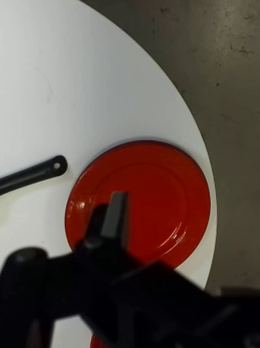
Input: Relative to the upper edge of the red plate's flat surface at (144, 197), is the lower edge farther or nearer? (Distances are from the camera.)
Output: farther
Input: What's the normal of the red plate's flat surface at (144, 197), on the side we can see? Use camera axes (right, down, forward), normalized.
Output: [-0.01, 0.14, -0.99]
